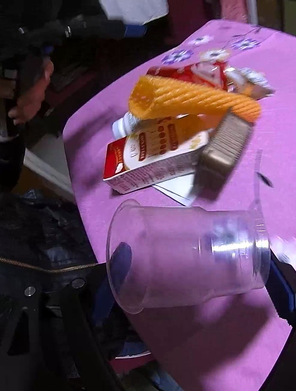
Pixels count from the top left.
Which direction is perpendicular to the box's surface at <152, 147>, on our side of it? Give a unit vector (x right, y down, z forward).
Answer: [-0.44, -0.36, -0.82]
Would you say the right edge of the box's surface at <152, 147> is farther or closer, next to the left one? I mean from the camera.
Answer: Closer
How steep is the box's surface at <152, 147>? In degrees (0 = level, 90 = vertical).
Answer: 1°
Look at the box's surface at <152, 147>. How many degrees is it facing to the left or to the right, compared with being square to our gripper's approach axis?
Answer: 17° to the left
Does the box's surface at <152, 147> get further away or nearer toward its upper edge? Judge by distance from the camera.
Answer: Further away
